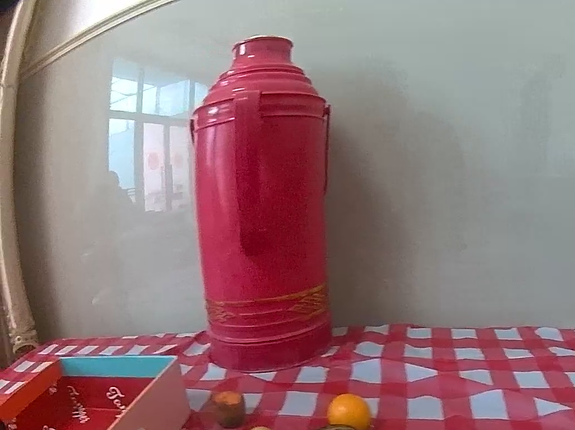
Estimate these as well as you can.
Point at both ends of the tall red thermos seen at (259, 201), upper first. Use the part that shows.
(260, 36) and (277, 369)
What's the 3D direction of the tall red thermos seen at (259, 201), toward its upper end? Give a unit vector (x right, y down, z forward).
x=-0.08, y=-0.99, z=-0.08
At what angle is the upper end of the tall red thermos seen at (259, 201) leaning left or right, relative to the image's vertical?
left by 3°
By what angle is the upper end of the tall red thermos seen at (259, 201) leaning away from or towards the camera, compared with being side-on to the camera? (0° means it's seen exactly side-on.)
towards by 3°
